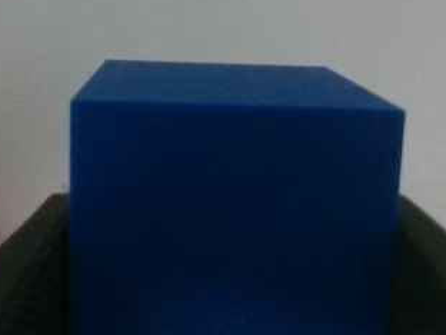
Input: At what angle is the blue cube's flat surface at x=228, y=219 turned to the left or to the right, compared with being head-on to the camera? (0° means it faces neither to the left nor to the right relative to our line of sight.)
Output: right by 8 degrees
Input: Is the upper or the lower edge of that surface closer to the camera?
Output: upper
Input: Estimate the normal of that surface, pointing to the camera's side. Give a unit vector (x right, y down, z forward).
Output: x=0.13, y=0.24, z=-0.96
